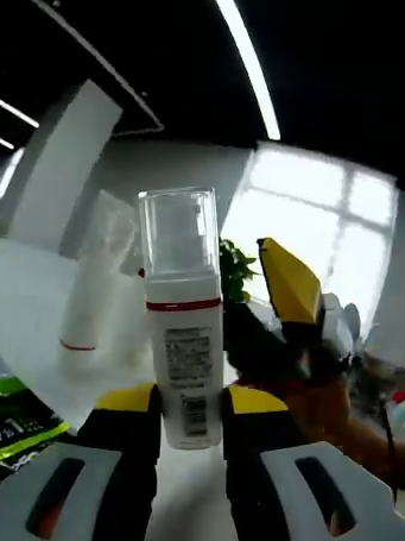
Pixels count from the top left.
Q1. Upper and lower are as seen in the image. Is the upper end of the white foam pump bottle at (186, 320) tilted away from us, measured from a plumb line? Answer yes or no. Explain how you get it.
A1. Ends: upper (180, 188); lower (192, 449)
Axis, lower to upper (right, down, forward): [-0.04, -1.00, -0.06]
Up: [0.39, -0.92, 0.08]
Result: No

